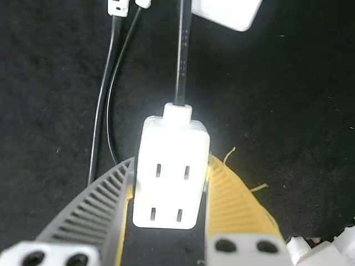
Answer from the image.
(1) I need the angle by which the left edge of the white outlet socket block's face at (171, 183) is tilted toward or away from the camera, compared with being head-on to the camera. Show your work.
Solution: Normal (right, down, forward): [0.06, 0.37, -0.93]
Result: Toward the camera by 3°.
